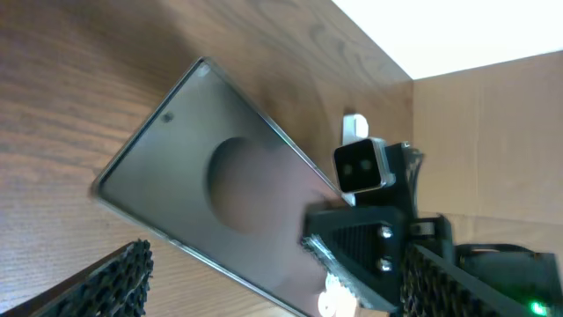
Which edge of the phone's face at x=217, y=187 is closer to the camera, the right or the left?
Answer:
left
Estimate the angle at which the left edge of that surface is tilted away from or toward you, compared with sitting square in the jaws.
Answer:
42 degrees toward
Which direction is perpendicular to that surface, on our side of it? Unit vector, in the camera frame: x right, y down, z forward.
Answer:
(0.67, -0.15, -0.73)
